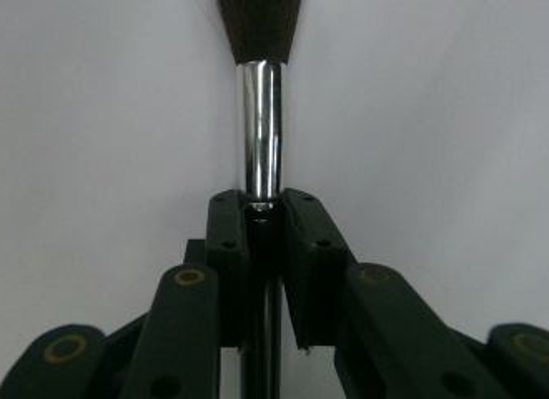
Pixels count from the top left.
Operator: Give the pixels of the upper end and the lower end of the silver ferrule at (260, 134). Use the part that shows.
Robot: (259, 61) and (261, 202)
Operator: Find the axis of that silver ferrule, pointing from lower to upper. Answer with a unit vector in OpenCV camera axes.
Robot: (-0.01, -0.98, -0.19)
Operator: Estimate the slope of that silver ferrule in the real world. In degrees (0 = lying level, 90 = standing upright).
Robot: 5 deg
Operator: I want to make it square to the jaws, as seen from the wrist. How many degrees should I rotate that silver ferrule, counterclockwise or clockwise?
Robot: turn it 2 deg clockwise
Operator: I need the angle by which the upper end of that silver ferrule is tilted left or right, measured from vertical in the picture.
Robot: 1 deg left
